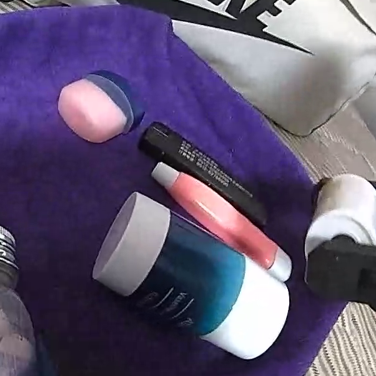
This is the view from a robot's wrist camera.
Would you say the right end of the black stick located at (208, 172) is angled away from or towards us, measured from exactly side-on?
Away.

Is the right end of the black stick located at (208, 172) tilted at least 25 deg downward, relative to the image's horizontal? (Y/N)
Y

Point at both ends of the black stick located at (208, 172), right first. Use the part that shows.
(267, 220) and (144, 129)

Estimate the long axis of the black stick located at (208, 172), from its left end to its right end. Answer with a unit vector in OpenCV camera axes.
(0.82, 0.55, 0.16)

